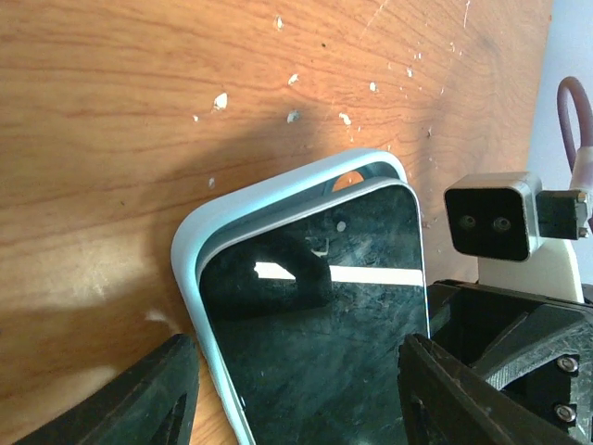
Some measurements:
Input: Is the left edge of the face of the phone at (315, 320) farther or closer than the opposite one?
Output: closer
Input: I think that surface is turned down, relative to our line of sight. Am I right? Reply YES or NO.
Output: YES
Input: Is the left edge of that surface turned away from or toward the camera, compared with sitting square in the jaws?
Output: toward the camera
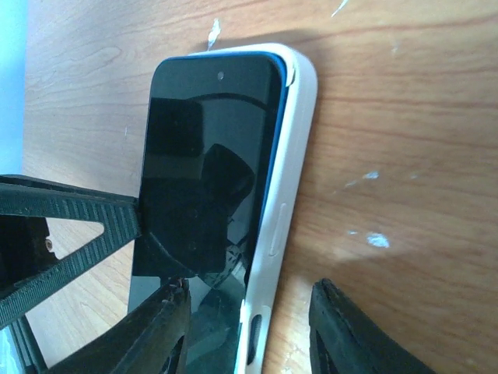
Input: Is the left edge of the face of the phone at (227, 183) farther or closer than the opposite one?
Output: farther
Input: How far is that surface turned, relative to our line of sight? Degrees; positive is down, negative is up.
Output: 0
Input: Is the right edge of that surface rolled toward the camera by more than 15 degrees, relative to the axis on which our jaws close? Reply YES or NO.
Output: YES
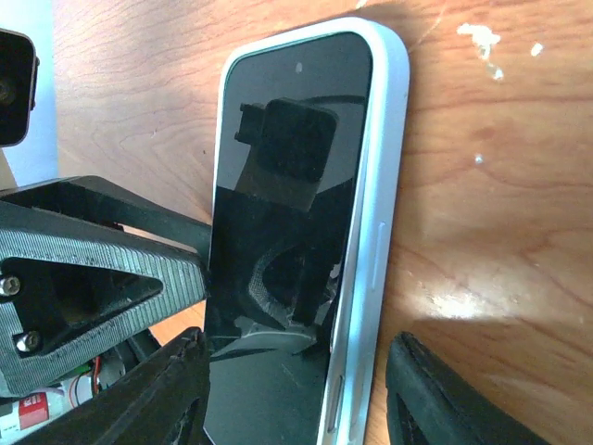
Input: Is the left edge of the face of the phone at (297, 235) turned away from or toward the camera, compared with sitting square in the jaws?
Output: away from the camera
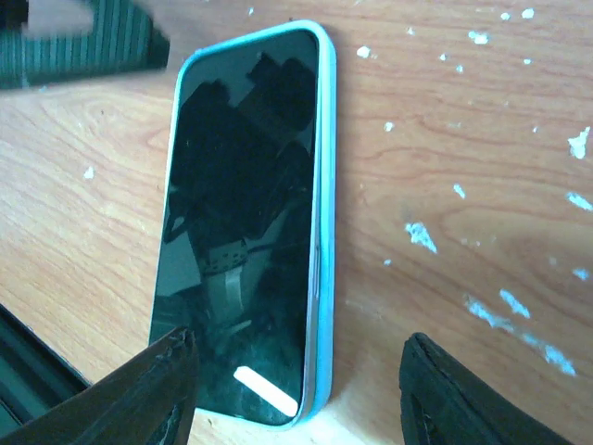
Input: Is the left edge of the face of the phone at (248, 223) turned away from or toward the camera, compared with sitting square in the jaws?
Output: away from the camera
